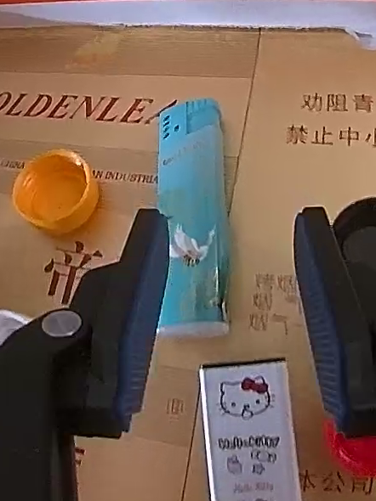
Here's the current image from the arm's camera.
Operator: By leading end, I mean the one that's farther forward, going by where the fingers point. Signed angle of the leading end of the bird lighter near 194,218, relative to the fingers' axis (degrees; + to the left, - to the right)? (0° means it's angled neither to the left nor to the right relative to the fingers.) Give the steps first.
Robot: Ends: upper 187,99; lower 203,336
Axis, lower to upper (right, down, forward): x=-0.05, y=-0.93, z=0.37
Fingers: x=0.08, y=-0.54, z=0.84
Result: 7
